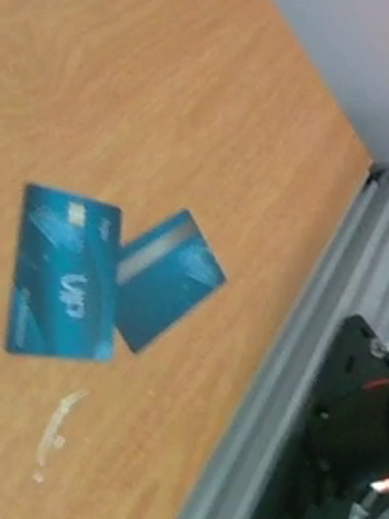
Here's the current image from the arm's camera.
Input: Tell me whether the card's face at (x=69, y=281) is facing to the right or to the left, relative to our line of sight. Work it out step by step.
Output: Normal (right, down, forward): [0.71, -0.24, -0.66]
Result: right
